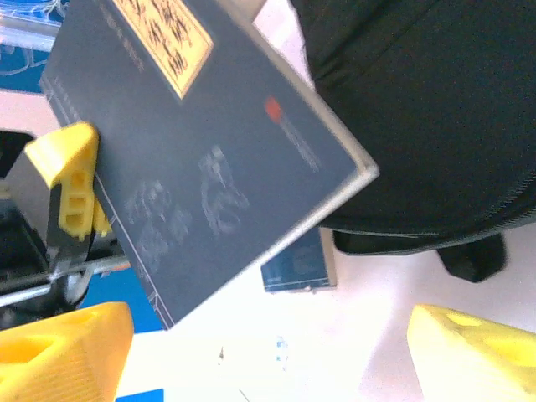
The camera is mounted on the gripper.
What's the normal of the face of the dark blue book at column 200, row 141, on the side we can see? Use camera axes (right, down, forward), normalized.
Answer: x=-0.58, y=0.10, z=-0.81
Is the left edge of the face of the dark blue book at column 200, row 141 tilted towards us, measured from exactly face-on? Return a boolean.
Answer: False
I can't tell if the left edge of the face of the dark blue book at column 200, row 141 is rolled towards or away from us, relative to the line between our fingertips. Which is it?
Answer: Away.
